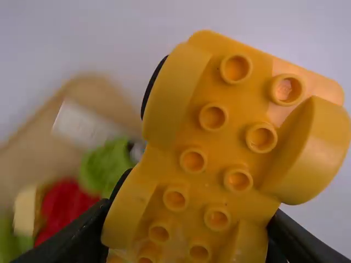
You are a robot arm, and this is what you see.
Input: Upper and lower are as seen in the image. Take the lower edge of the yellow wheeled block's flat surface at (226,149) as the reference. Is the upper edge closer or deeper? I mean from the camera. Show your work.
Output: Normal (right, down, forward): x=-0.15, y=0.19, z=-0.97
Result: Closer
